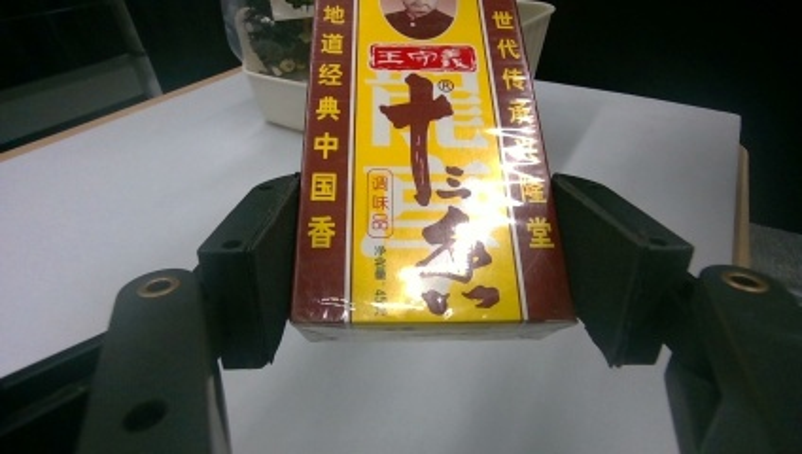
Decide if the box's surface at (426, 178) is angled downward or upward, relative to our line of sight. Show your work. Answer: Normal (right, down, forward): (0.05, -0.39, -0.92)
Result: upward
